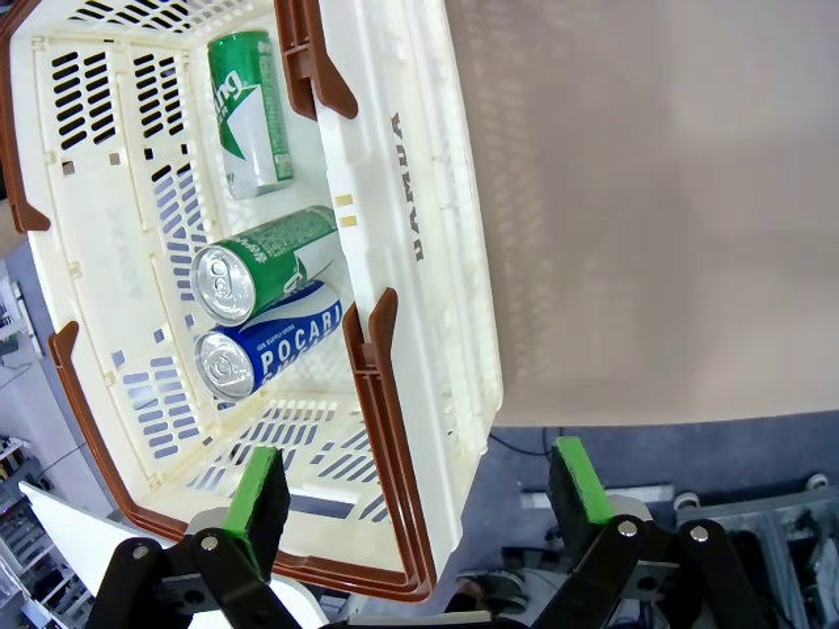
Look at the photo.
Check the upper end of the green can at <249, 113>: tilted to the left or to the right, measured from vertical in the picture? Left.
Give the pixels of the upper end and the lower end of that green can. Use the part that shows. <237, 32> and <264, 194>
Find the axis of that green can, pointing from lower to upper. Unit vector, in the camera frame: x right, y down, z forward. [-0.15, -0.93, -0.34]
